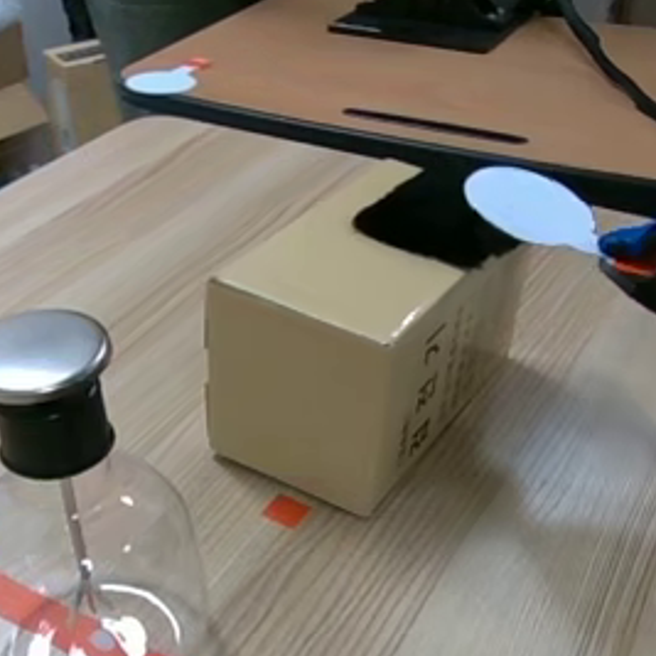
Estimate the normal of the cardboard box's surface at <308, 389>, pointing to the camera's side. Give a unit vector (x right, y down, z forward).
[-0.51, 0.41, -0.76]
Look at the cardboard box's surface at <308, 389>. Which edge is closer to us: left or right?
The right edge.
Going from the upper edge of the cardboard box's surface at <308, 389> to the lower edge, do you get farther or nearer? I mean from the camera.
Farther.
